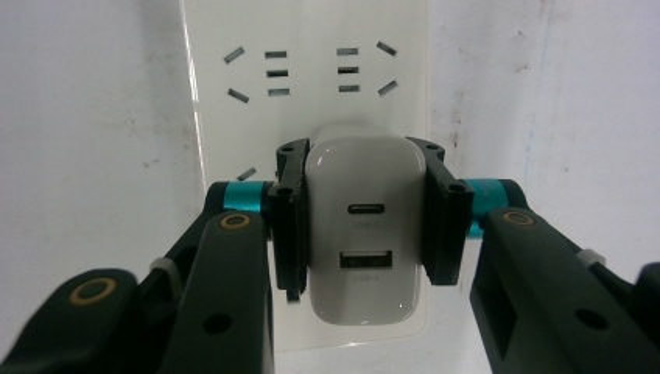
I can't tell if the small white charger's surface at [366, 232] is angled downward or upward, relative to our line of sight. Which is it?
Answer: Down.
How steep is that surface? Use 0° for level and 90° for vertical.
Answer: 6 degrees.
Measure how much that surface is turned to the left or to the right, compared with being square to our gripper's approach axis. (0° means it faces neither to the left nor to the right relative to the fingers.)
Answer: 0 degrees.
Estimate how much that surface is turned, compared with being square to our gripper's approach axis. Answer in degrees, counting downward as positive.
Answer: -5
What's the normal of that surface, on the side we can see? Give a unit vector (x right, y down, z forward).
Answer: [0.00, 0.23, -0.97]
